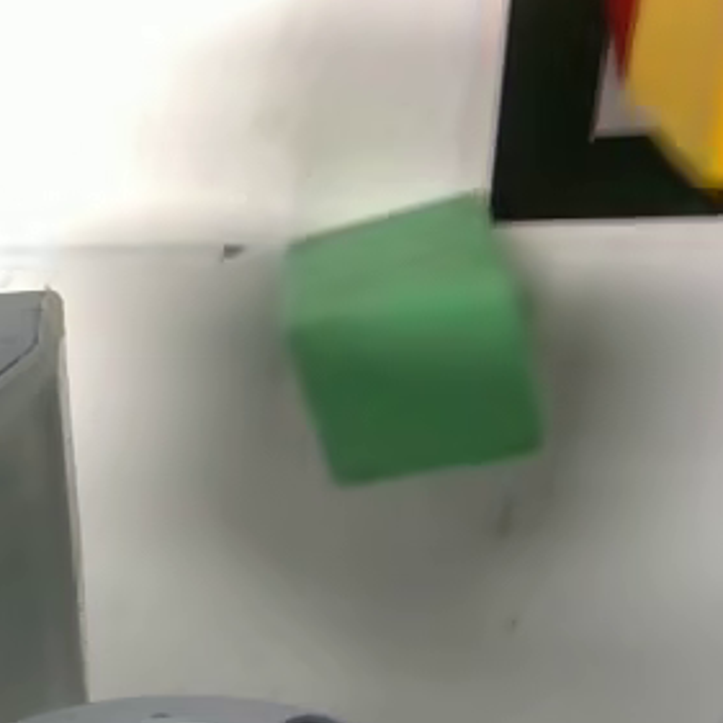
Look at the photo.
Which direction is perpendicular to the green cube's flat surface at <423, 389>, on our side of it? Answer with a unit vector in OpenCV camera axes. [0.06, 0.49, -0.87]
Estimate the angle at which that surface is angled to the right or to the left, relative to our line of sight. 7 degrees to the right
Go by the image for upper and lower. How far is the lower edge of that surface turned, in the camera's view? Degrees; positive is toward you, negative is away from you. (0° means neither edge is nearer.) -31
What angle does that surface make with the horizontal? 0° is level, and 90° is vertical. 1 degree
